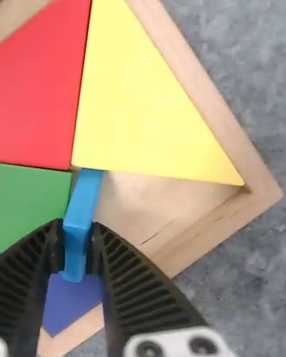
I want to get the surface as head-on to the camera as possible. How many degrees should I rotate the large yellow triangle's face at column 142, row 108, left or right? Turn it left by 11 deg.
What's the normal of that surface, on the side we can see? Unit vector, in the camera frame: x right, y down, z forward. x=0.20, y=0.21, z=-0.96
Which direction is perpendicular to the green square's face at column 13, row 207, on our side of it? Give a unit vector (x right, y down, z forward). x=0.20, y=0.21, z=-0.96
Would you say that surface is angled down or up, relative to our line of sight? Down.
